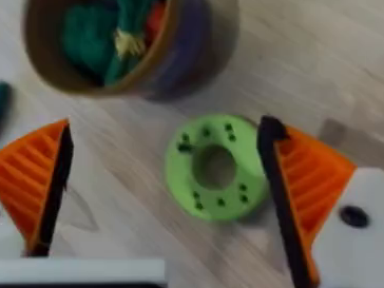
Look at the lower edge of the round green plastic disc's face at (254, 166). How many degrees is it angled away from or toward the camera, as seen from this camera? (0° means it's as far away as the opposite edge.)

3° away from the camera

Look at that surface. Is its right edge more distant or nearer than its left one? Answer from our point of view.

nearer

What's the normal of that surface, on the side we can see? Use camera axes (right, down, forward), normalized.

[-0.42, 0.00, -0.91]

